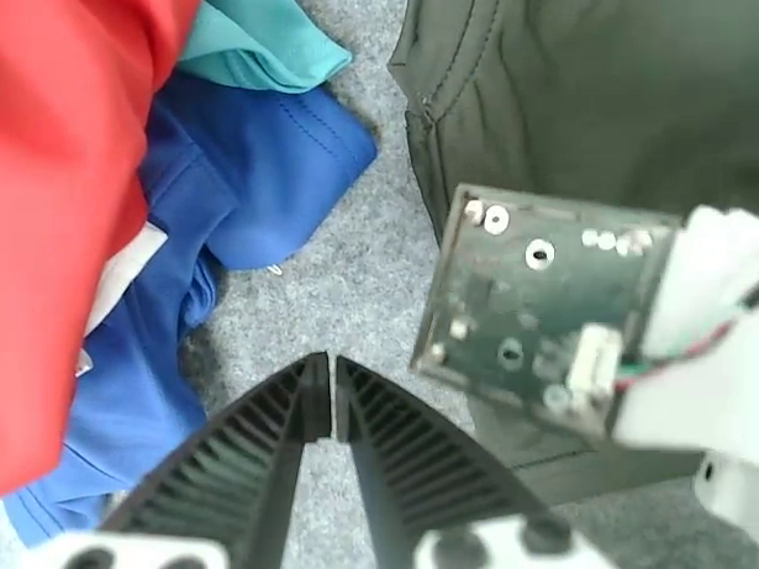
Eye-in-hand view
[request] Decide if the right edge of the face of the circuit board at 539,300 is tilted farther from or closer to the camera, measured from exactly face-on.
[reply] Closer to the camera
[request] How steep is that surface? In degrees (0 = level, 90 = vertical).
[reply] 23°
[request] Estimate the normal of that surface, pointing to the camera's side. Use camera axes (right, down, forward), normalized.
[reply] [-0.47, 0.01, -0.88]
